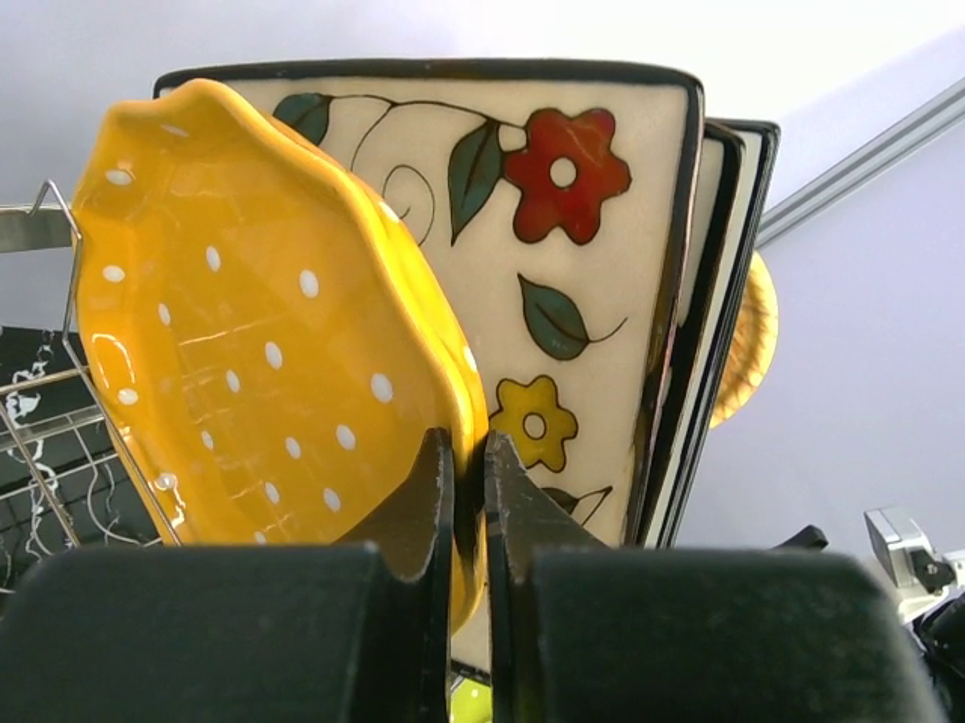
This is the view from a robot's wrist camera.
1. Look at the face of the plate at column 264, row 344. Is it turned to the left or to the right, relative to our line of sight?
Left.
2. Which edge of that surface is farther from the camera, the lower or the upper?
Lower.
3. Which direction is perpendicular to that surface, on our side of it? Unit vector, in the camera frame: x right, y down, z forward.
x=-0.50, y=0.22, z=-0.84
